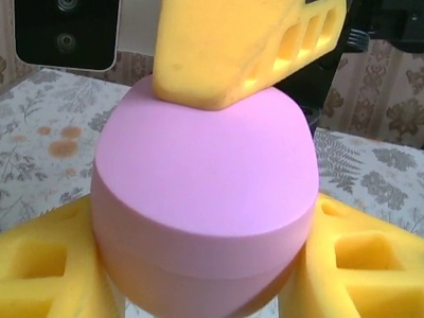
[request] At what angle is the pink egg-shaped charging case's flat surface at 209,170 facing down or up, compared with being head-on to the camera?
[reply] up by 48 degrees
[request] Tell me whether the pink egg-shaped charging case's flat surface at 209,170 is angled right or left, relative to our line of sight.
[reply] right
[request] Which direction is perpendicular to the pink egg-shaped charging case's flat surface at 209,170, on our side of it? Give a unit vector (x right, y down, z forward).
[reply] x=0.12, y=-0.76, z=-0.64
